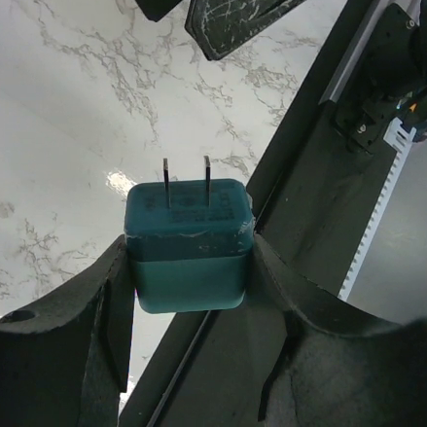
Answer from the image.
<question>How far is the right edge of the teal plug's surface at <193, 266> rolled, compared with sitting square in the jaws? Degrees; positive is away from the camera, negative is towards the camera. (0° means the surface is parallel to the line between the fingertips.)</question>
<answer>4</answer>
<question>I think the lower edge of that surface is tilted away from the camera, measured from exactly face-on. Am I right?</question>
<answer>Yes</answer>
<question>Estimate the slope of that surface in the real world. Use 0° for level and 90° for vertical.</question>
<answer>40°</answer>
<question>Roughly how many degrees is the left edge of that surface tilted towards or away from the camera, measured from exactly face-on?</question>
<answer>Towards by 5°</answer>
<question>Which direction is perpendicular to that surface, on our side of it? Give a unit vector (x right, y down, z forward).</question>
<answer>x=0.11, y=0.55, z=-0.83</answer>
